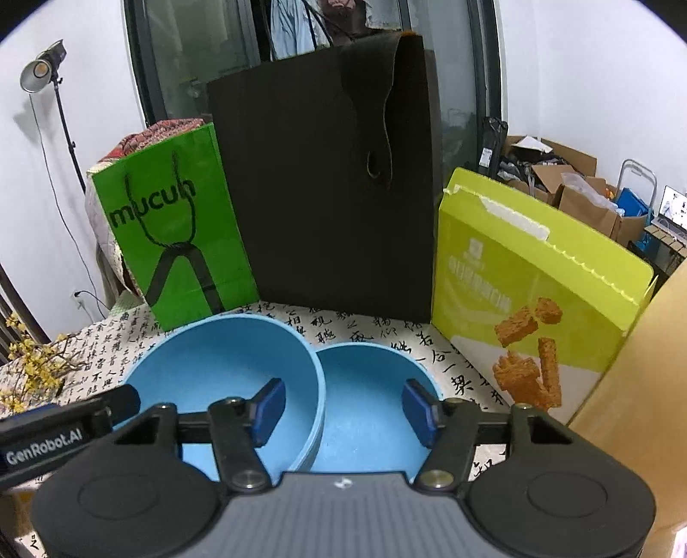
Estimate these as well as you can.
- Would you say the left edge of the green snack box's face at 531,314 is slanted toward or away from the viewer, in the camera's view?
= Away from the viewer
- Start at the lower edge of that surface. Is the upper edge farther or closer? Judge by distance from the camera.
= Closer
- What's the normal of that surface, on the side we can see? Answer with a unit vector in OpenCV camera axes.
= (-0.91, 0.29, -0.29)
